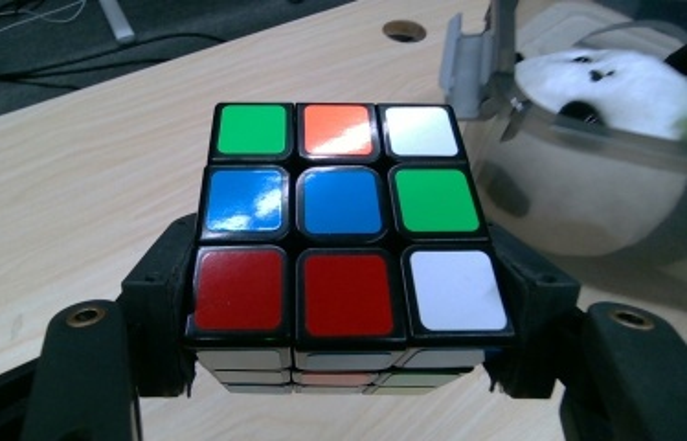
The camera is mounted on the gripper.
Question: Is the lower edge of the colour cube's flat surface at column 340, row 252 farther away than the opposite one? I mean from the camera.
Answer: no

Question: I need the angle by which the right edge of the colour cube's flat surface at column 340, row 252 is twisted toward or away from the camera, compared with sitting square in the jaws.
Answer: 0 deg

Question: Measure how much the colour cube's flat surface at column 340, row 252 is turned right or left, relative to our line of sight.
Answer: 6 deg right

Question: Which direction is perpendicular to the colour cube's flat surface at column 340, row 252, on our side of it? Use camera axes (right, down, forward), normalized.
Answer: x=0.09, y=-0.51, z=-0.85

